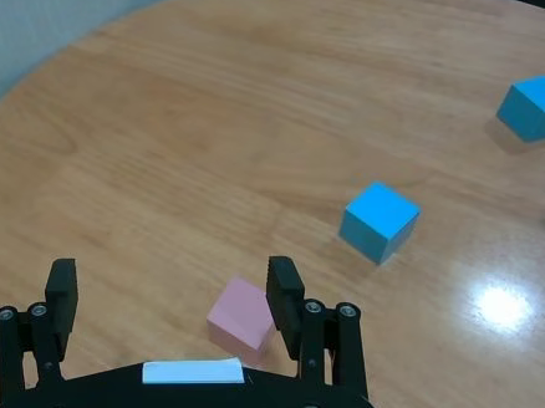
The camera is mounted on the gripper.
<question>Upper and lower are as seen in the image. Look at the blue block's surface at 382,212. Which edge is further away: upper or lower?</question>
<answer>Upper</answer>
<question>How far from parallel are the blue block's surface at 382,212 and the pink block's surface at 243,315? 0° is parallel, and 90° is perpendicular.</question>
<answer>1°</answer>
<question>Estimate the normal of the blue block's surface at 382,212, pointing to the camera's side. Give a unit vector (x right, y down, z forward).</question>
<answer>x=0.03, y=-0.58, z=-0.81</answer>
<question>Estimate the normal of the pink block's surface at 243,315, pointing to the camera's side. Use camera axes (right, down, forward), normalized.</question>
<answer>x=0.05, y=-0.57, z=-0.82</answer>
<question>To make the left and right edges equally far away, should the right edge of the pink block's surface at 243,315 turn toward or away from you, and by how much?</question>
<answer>Turn it toward me by 1°</answer>
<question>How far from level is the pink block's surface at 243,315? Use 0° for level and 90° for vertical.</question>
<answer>1°</answer>
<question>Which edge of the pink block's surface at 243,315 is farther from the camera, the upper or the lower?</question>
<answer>Upper</answer>
